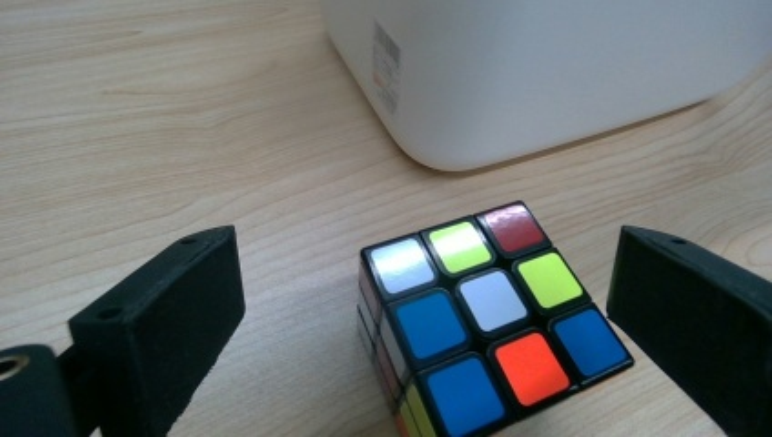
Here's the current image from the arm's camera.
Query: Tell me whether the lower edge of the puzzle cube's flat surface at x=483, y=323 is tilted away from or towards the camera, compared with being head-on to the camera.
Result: Towards
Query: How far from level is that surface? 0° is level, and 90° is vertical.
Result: 2°
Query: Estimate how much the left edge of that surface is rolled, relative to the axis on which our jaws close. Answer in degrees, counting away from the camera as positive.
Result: -5
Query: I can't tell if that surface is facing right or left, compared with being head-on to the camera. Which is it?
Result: Right
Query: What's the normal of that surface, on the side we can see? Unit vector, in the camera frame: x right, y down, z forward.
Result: x=0.08, y=-0.55, z=-0.83
